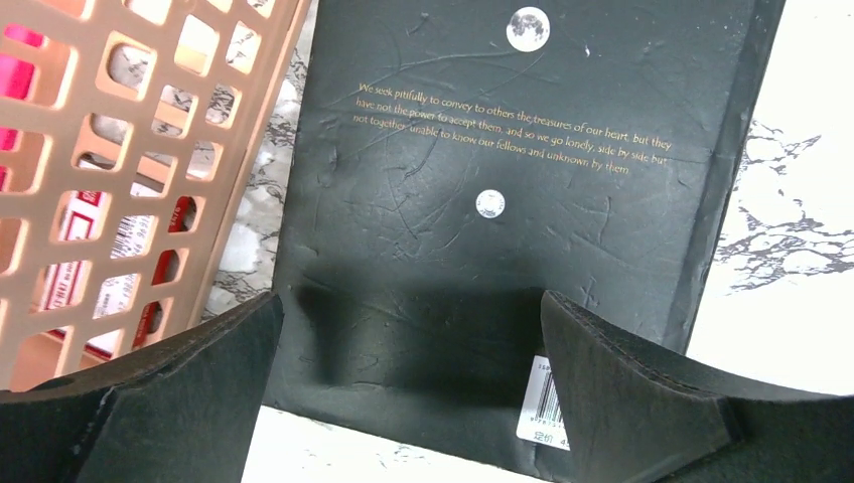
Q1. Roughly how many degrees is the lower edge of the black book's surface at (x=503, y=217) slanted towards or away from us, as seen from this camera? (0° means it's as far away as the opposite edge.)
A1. Away by 1°

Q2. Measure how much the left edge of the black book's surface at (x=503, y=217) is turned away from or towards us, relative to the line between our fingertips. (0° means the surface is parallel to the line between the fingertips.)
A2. Away by 7°

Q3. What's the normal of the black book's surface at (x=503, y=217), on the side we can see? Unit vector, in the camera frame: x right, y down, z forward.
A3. x=-0.12, y=0.07, z=-0.99

